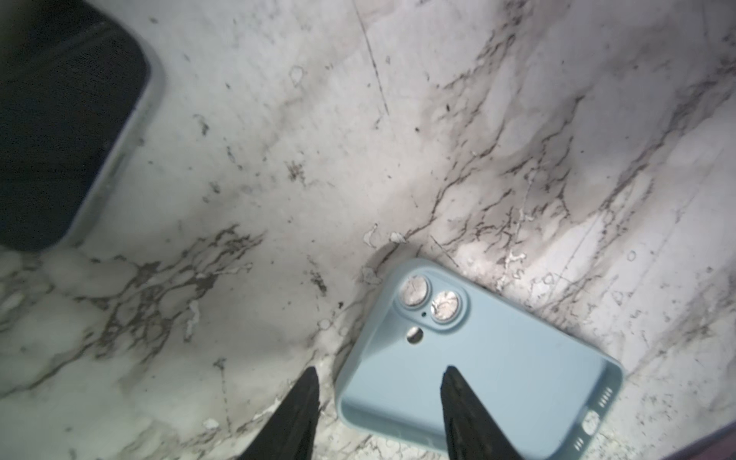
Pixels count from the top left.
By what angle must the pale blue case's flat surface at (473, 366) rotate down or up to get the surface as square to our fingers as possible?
Turn it down by 16°.
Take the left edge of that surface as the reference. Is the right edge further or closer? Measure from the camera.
Further.
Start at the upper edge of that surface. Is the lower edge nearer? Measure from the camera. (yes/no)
No.
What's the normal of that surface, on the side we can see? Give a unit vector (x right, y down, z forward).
(0.18, 0.17, -0.97)
